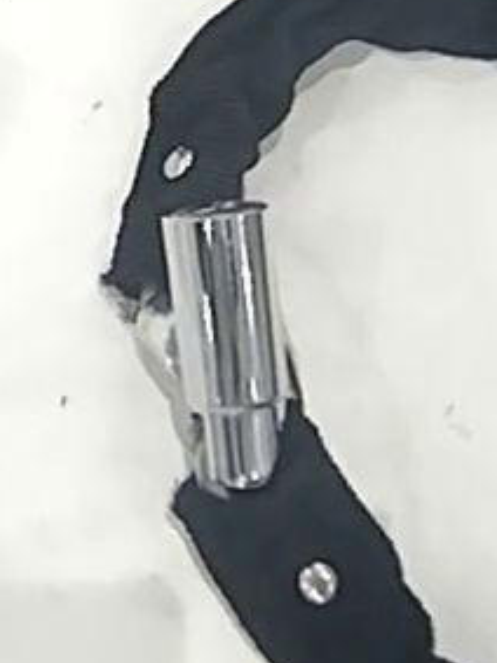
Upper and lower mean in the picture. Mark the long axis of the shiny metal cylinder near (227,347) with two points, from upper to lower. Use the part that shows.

(209,204) and (244,491)

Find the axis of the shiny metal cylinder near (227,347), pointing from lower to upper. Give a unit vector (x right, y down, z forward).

[-0.11, -0.98, -0.13]

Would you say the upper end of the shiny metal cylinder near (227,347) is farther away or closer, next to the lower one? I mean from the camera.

closer

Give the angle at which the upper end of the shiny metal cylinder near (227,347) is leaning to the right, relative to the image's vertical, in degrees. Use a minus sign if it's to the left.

-7

